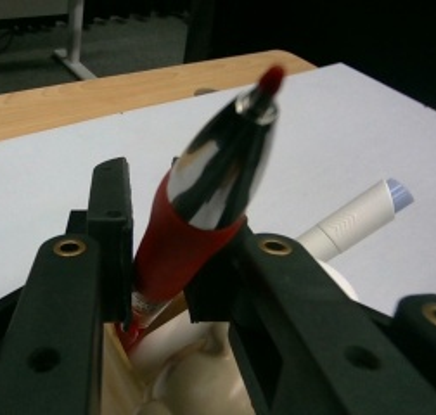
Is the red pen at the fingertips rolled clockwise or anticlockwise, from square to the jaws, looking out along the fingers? Clockwise.
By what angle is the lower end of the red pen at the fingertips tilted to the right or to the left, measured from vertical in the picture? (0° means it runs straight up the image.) 30° to the left.
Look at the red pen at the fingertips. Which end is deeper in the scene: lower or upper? The lower end.
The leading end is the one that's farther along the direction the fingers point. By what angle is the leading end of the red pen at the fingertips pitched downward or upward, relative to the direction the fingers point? 59° downward.
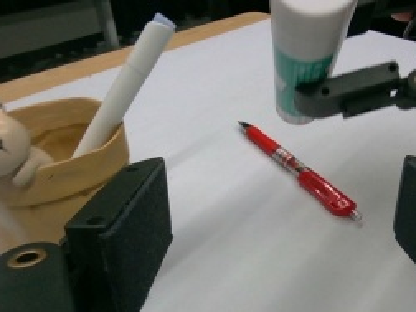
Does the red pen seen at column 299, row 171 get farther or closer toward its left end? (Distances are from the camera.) Farther.
